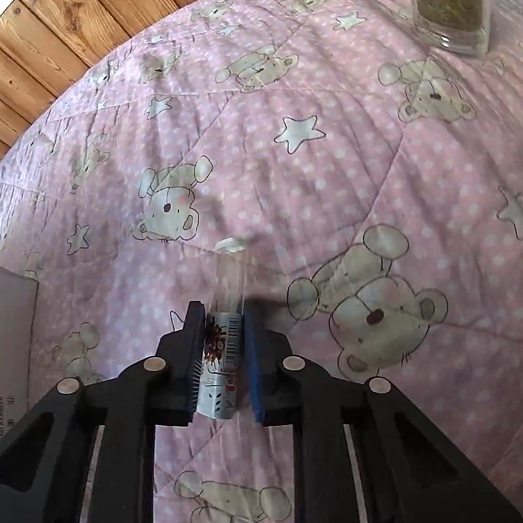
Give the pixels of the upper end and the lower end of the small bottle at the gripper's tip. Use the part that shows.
[232, 237] and [215, 419]

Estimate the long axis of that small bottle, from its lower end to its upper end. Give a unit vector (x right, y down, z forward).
x=0.03, y=-0.90, z=0.43

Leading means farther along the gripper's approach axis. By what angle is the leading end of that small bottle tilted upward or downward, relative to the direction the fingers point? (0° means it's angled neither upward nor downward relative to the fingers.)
45 degrees up

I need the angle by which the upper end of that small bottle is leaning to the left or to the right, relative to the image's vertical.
5 degrees right

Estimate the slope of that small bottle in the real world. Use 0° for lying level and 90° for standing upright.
8 degrees

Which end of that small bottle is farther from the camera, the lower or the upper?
upper

